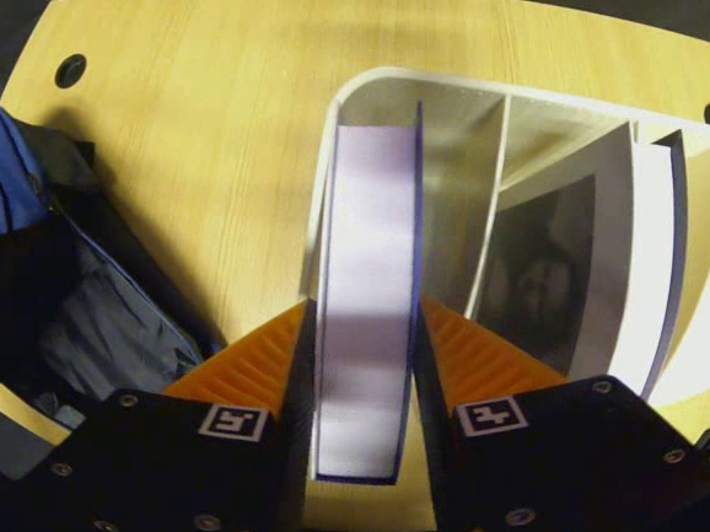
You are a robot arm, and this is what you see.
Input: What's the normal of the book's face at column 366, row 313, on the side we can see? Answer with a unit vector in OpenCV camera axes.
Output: [-0.01, -0.01, -1.00]
